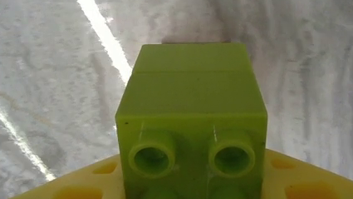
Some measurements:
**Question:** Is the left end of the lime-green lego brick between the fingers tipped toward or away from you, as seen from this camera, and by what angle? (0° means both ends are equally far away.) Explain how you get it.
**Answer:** Ends: left (x=133, y=59); right (x=250, y=56)
Axis, right to left (right, down, forward): [-1.00, 0.02, 0.05]
Result: 0°

